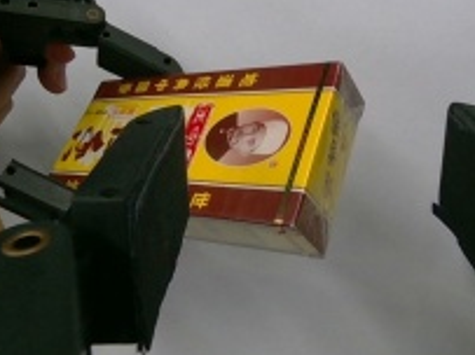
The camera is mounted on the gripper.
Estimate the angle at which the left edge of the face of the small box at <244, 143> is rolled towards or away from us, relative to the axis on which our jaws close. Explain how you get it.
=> Normal (right, down, forward): (-0.50, -0.47, -0.73)
Line between the fingertips: (1.00, 0.01, -0.06)
Result: away by 27°
